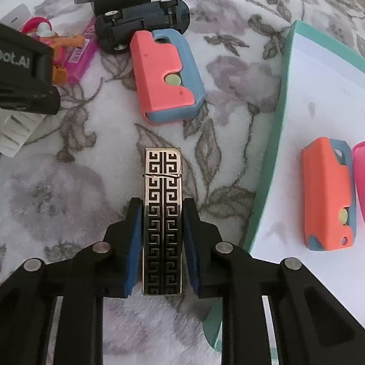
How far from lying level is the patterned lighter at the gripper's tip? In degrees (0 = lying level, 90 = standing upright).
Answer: 0 degrees
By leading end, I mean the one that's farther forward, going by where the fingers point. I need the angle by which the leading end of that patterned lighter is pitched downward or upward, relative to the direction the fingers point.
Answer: upward by 55 degrees
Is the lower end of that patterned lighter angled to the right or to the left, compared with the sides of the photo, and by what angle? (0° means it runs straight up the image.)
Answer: to the left by 2 degrees
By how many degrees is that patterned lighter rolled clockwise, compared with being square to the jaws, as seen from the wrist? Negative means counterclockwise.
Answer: 2
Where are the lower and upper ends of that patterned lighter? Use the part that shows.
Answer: (160, 295) and (164, 148)
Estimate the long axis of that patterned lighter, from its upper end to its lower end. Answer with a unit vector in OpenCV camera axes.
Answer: [0.00, 0.98, -0.19]
